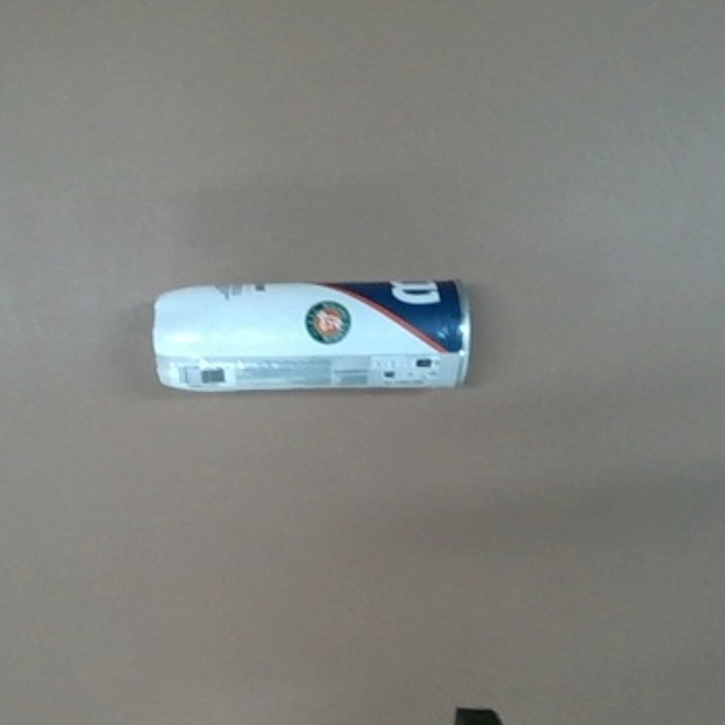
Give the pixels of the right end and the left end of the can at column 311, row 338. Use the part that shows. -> column 469, row 336 and column 155, row 341
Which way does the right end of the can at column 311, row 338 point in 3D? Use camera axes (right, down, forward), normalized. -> x=1.00, y=-0.01, z=0.07
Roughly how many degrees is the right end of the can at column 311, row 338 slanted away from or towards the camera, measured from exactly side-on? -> 0 deg
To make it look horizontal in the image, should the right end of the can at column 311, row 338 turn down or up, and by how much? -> turn it 1 deg down
